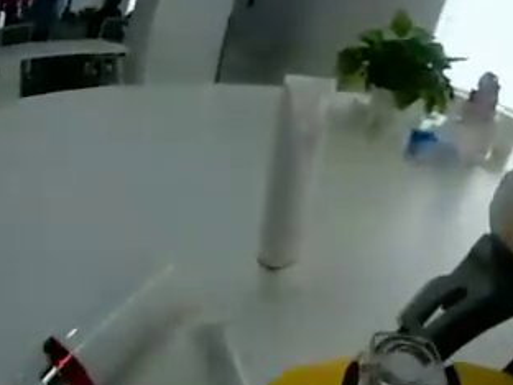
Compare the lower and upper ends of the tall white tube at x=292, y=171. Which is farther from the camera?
lower
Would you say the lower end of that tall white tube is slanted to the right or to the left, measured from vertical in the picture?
left
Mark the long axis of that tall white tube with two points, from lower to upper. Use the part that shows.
x=276, y=268 and x=314, y=76
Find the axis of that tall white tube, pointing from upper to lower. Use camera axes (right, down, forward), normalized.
x=-0.14, y=0.93, z=0.34
